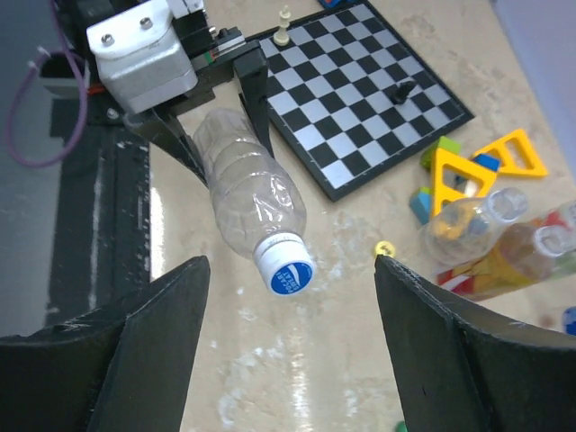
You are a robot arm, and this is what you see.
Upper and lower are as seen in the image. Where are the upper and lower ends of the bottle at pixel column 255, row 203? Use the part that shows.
column 211, row 110 and column 297, row 292
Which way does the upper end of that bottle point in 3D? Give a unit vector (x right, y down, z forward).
(-0.37, -0.68, 0.64)
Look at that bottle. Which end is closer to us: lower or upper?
The lower end
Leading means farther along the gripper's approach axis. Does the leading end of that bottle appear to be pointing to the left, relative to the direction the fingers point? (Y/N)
Y
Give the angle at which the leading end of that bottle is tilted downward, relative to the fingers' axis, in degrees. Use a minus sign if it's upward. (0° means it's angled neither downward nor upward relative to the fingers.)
2
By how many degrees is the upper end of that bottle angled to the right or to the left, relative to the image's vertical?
To the left by 25°
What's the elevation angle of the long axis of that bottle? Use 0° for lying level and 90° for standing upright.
23°
